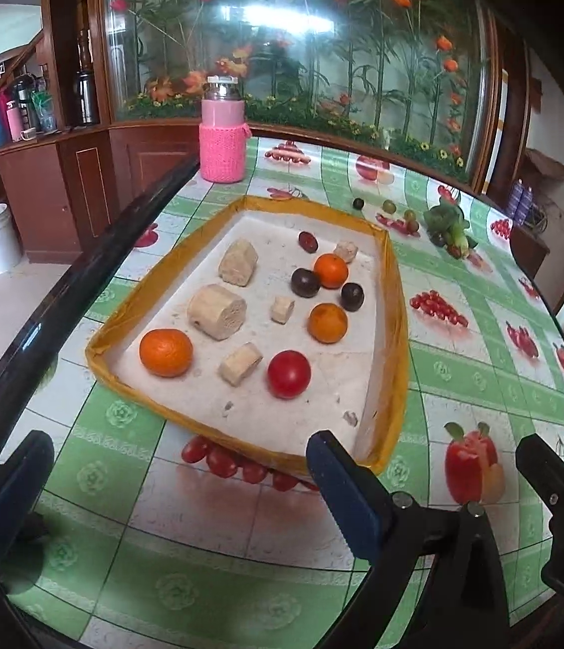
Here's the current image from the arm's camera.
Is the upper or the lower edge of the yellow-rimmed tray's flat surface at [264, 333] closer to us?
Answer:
Lower
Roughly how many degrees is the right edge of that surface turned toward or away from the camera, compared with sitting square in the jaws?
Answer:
3° toward
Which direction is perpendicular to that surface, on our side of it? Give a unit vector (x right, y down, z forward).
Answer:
(0.21, -0.69, -0.69)
